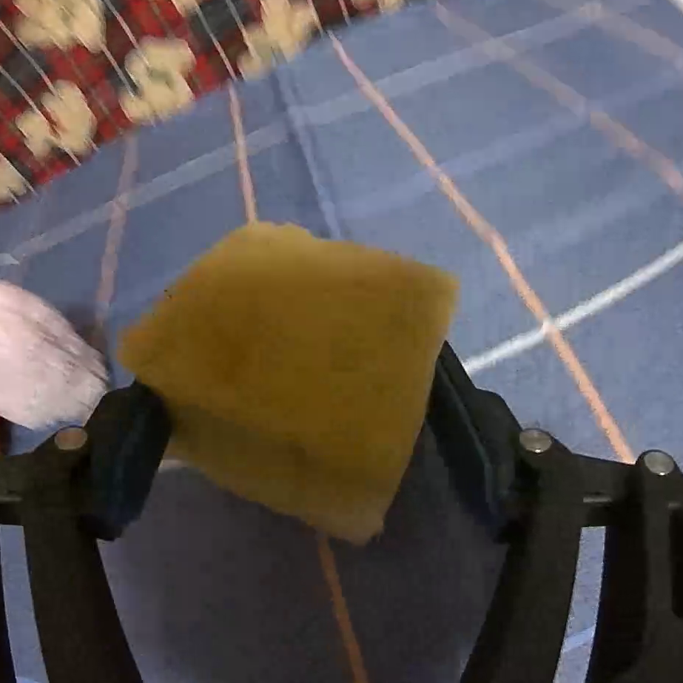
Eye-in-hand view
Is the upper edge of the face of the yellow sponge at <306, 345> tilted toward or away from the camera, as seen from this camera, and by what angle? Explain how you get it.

Normal (right, down, forward): [-0.02, -0.49, -0.87]
Result: Away from the camera by 29 degrees.

